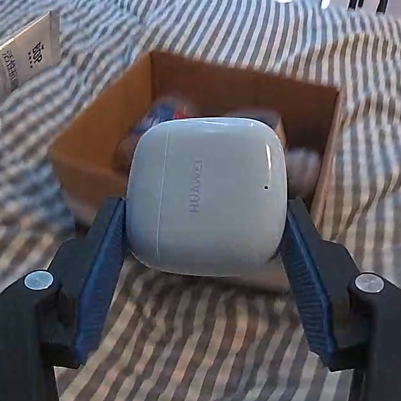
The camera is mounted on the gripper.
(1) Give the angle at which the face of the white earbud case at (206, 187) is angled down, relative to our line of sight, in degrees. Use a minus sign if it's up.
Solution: -15
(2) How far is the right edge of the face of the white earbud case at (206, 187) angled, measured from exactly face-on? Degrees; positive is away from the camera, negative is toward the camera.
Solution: -9
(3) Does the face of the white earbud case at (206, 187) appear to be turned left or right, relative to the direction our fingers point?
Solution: left
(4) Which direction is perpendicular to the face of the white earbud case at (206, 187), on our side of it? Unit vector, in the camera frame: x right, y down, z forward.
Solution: x=-0.16, y=-0.22, z=-0.96
